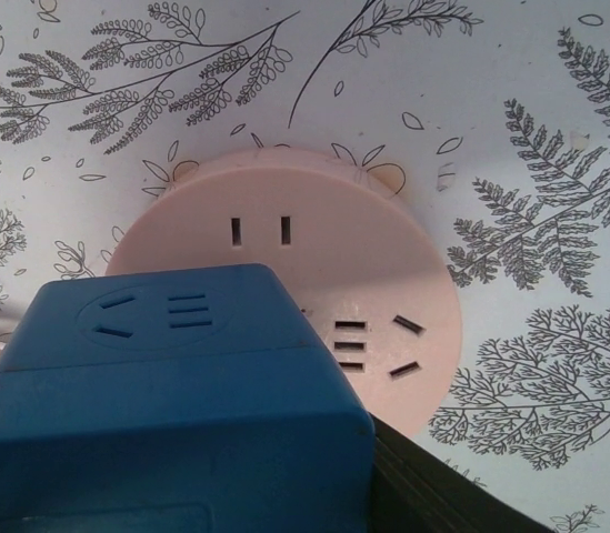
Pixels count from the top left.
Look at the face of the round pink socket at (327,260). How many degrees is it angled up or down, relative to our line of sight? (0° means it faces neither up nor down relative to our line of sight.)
Down by 20°.
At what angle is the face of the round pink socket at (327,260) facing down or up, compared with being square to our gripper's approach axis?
Up by 4°.
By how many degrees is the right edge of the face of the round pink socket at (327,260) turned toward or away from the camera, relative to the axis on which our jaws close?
Toward by 14°.
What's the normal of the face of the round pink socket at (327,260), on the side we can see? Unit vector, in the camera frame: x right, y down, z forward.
[-0.01, 0.35, -0.94]
